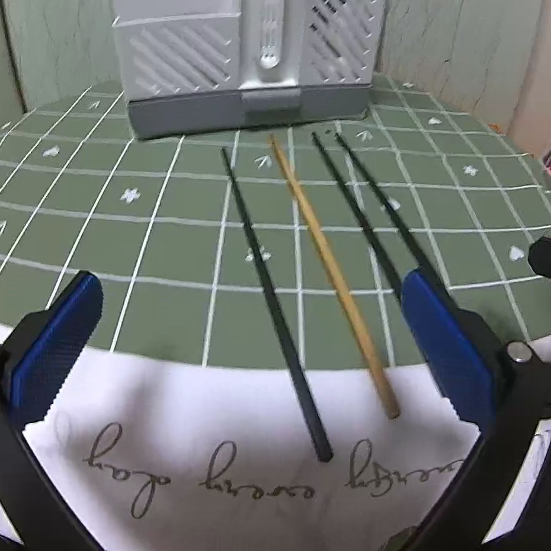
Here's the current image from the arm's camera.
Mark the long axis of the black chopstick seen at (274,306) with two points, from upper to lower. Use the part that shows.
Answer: (222,147) and (327,461)
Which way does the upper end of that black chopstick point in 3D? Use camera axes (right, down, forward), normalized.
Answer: x=-0.28, y=-0.79, z=0.55
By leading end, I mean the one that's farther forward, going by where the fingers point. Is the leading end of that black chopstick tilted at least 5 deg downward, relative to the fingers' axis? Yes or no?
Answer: No
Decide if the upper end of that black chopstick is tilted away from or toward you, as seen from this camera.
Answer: Away
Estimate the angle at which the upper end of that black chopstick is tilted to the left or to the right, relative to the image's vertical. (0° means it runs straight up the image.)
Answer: 19 deg left
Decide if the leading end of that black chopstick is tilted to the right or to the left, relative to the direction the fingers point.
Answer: Left
